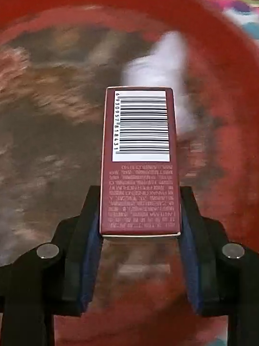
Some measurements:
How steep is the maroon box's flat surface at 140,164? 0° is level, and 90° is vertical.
5 degrees.
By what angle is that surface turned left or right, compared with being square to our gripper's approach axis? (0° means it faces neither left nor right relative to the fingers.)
0 degrees.
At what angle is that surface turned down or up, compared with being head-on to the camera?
19 degrees up.
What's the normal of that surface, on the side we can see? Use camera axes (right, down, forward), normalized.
x=-0.02, y=-0.31, z=-0.95
